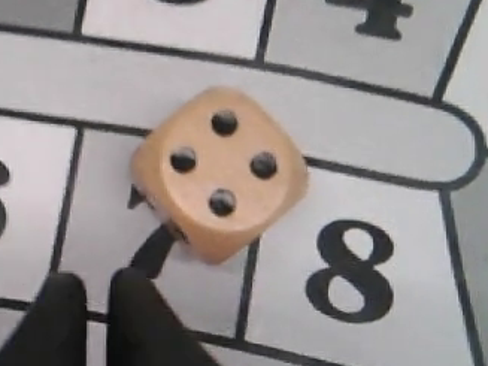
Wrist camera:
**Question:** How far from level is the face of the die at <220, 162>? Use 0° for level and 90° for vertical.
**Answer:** 2 degrees.

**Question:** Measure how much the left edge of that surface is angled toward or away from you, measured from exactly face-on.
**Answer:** 5 degrees toward me.

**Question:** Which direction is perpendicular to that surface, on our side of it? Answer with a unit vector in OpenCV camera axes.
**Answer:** (0.12, -0.10, -0.99)

